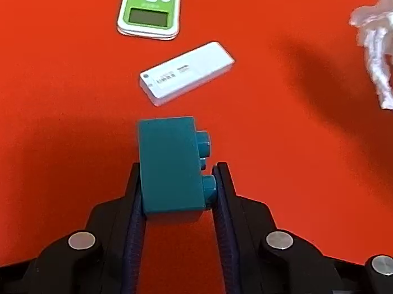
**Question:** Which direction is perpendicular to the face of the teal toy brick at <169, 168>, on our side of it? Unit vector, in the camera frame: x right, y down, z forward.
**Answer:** [0.04, -0.39, -0.92]

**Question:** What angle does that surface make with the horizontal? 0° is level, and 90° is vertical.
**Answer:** 9°

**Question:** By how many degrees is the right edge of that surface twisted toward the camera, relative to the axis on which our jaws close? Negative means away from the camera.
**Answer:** 1

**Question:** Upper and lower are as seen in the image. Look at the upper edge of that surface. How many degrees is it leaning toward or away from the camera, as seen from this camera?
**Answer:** away by 19°

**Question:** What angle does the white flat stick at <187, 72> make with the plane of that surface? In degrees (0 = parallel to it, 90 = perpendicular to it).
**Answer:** 7°

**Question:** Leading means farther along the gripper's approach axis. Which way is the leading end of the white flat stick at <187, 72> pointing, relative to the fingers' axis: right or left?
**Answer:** right

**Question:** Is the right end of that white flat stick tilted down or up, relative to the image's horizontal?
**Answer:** up

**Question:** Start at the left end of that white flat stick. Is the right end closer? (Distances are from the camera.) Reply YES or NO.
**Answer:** NO

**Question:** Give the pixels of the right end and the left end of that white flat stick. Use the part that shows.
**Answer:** <230, 50> and <144, 95>

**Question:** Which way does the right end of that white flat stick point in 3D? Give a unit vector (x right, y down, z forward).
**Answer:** [0.78, -0.50, 0.38]

